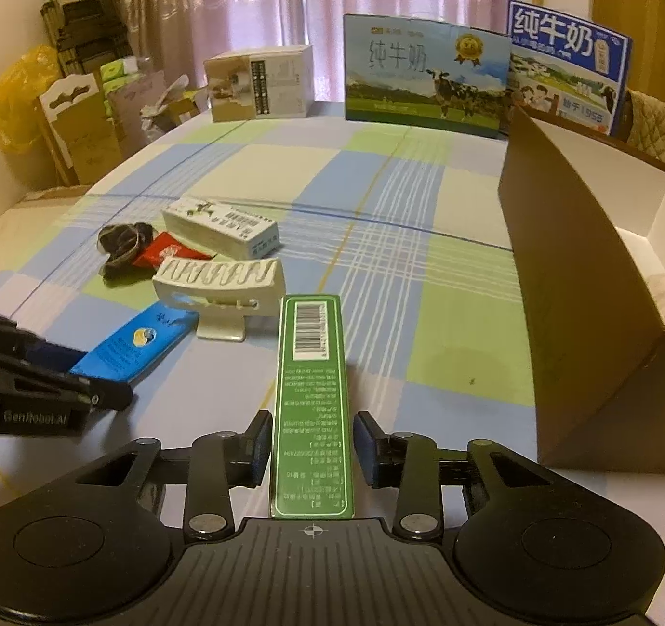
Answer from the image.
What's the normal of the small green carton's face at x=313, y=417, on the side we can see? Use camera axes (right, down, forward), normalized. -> (0.00, -0.70, -0.71)
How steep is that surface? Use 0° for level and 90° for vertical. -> 2 deg.
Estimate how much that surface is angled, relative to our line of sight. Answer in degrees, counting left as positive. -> 2
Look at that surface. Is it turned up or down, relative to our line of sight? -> Up.
